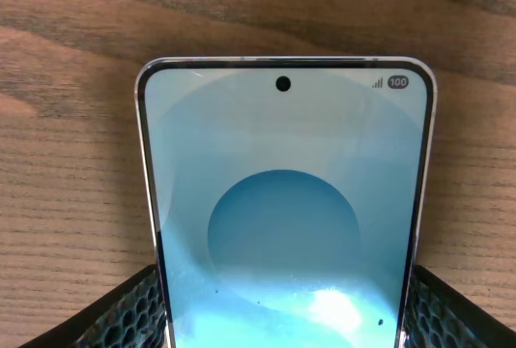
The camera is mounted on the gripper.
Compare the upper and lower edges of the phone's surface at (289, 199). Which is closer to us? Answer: The upper edge.
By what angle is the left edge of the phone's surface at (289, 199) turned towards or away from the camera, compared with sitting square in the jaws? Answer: Away from the camera by 2°.
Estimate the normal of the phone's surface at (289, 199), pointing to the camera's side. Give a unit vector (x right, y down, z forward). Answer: x=-0.10, y=0.30, z=-0.95
